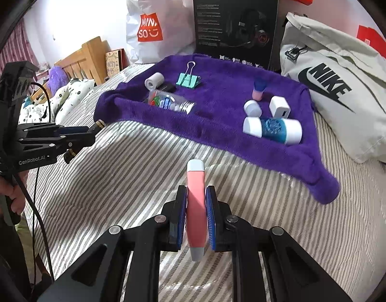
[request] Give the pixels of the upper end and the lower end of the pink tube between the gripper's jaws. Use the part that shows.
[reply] (195, 159) and (196, 261)
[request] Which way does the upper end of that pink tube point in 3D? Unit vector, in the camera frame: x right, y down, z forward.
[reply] [0.00, -0.85, 0.52]
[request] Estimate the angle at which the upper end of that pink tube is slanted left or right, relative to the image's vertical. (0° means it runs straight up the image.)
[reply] 1° left.
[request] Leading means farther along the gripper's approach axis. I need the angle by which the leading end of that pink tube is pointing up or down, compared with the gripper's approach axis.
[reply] 44° up.
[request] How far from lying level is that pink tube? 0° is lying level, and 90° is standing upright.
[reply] 4°.
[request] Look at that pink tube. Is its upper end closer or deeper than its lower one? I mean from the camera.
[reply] Deeper.
